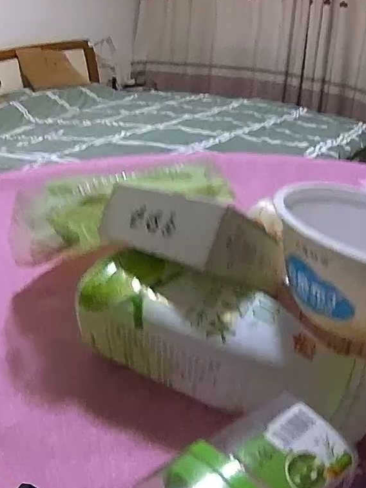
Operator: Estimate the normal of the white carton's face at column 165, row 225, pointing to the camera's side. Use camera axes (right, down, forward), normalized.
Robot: (-0.55, -0.24, -0.80)
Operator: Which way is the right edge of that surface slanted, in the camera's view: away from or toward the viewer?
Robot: Toward the viewer
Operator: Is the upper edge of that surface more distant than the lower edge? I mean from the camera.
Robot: Yep
